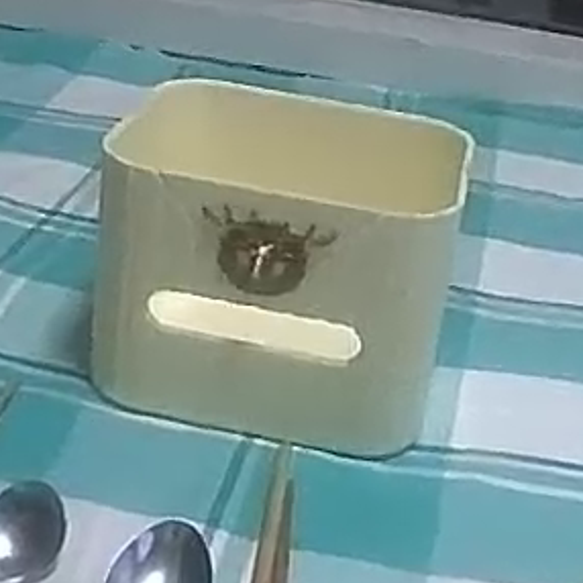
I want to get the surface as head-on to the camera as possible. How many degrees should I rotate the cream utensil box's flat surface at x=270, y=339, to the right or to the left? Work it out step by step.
Normal (right, down, forward): x=-0.19, y=0.44, z=-0.88
Result: Turn it right by 13°

